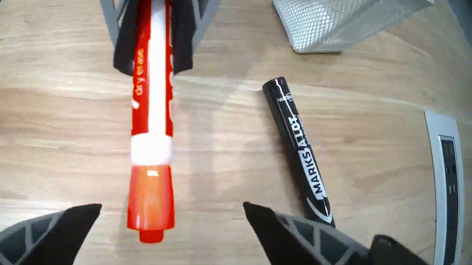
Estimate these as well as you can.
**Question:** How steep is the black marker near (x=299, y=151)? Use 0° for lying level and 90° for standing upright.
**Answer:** 1°

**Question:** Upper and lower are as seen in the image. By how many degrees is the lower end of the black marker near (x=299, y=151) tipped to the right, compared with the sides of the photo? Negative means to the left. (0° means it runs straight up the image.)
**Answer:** 21

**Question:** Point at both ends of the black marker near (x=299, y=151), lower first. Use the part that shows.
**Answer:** (x=326, y=228) and (x=270, y=80)

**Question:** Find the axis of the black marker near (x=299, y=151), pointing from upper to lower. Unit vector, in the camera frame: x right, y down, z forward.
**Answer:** x=0.34, y=0.93, z=-0.16

